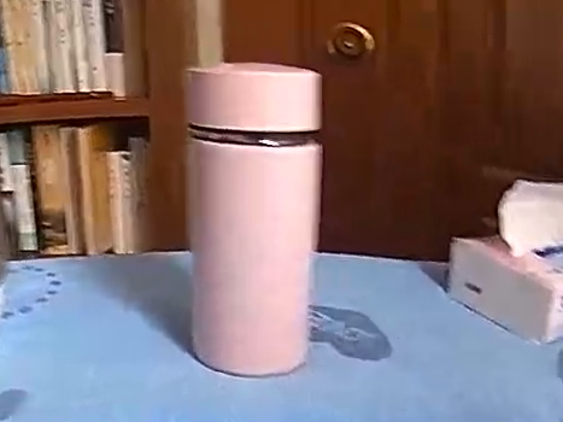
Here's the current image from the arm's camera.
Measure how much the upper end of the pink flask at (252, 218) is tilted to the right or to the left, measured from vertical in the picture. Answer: Right by 1°.
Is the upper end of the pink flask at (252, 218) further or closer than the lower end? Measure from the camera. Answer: Closer.
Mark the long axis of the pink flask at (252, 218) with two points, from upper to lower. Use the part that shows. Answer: (252, 63) and (248, 375)
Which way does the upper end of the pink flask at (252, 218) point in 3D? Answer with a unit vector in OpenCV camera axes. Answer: (0.05, -0.97, -0.23)
